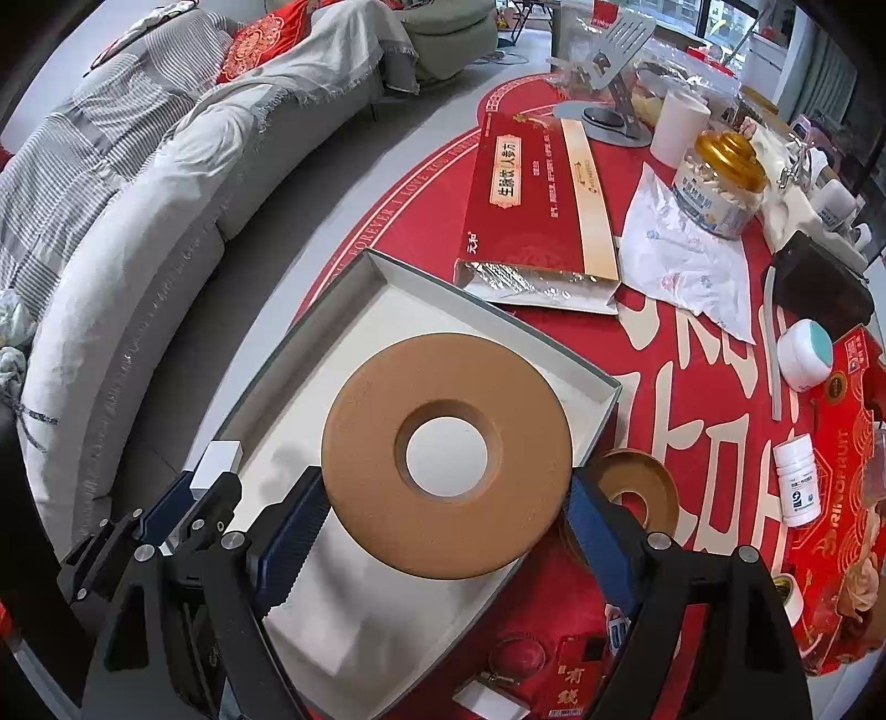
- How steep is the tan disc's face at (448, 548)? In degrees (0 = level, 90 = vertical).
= 6°
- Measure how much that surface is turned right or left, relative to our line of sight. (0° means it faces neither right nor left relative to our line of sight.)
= 1° right
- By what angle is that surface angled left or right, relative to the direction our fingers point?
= 1° right
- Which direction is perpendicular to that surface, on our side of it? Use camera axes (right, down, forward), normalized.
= (0.01, -0.39, -0.92)
